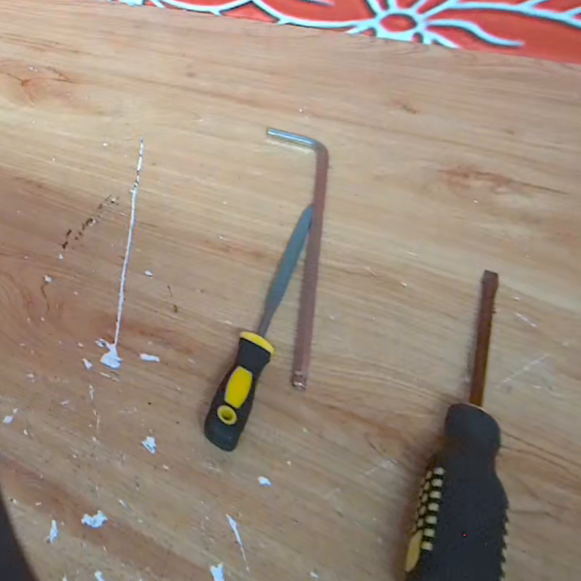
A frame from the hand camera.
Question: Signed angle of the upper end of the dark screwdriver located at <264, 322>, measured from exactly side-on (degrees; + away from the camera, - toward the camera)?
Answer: 44

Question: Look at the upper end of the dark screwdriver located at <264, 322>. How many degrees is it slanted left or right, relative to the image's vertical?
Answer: Right by 22 deg

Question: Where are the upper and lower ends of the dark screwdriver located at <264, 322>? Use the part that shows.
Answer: <310, 206> and <215, 445>

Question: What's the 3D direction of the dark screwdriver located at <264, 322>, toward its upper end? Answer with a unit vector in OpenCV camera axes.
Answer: x=0.28, y=-0.64, z=0.71

